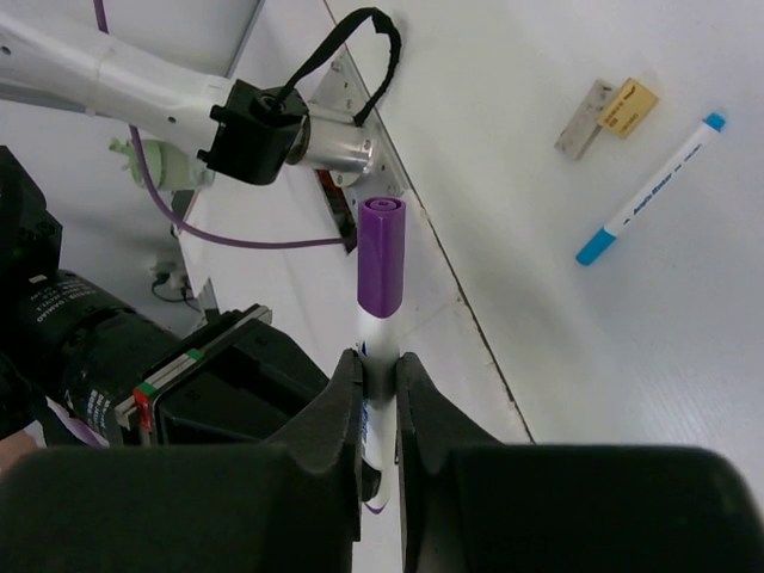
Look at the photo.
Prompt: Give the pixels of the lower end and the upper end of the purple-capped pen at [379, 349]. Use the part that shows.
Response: [378, 511] and [380, 198]

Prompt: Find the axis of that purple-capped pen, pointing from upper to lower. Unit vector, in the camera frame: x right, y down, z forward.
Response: x=-0.01, y=0.87, z=0.49

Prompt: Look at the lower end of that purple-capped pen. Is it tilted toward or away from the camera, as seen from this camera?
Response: away from the camera

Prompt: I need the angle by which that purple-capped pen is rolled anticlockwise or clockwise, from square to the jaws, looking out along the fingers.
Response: 1 degree clockwise

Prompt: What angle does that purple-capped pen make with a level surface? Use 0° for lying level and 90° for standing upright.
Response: 16 degrees

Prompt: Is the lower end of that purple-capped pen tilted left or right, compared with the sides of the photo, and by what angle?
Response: 0 degrees

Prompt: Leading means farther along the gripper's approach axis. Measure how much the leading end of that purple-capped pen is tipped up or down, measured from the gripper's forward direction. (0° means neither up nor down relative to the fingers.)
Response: 71 degrees up

